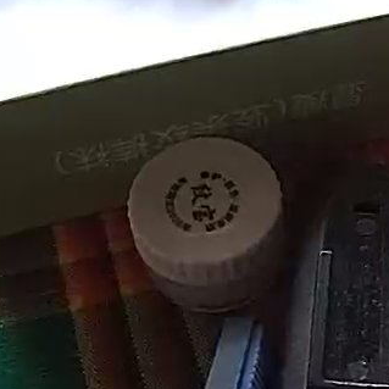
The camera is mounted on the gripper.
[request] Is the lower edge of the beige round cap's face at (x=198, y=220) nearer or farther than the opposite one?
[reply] nearer
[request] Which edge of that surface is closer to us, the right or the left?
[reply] the right edge
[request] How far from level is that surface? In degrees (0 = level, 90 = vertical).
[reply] 6°
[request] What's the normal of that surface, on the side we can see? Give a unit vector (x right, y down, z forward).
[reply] x=-0.13, y=-0.50, z=-0.85
